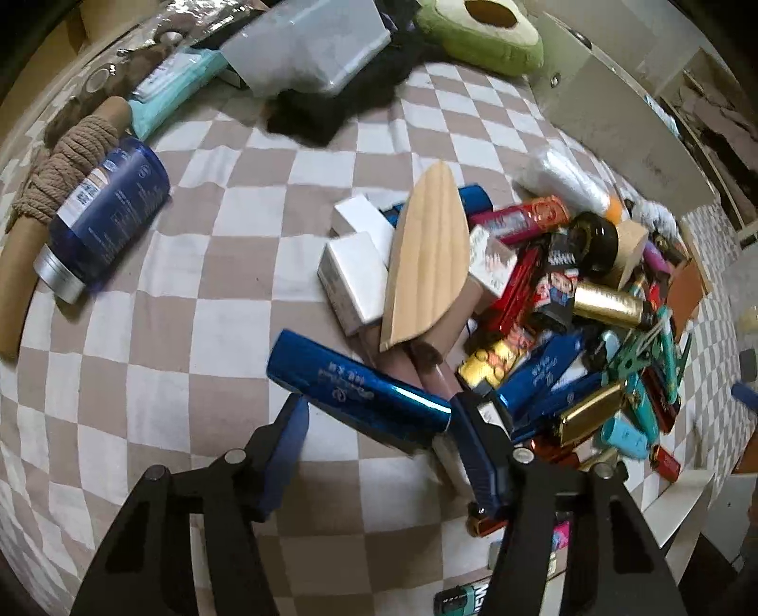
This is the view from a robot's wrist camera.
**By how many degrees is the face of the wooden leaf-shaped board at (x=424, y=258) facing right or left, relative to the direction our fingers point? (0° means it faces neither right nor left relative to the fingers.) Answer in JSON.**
{"direction": "right", "degrees": 16}

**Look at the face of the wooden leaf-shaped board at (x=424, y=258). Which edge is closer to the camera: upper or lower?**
the lower edge

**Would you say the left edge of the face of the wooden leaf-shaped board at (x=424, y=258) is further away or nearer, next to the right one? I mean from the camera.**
nearer

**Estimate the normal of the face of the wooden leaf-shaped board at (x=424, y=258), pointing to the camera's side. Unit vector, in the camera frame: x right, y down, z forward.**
x=0.26, y=-0.25, z=-0.93

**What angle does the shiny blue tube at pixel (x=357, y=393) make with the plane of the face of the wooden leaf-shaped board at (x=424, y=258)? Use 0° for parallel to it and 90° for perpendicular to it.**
16°

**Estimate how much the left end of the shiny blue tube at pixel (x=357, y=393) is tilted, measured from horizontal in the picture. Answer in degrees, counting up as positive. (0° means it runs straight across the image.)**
25

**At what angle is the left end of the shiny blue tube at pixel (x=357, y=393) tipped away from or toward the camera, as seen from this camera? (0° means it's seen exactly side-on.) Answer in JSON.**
{"direction": "away", "degrees": 6}

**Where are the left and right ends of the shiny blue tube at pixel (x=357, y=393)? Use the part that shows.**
(x=271, y=350) and (x=445, y=430)

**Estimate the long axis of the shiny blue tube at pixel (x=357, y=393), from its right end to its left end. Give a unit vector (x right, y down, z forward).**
x=-0.91, y=-0.38, z=0.14

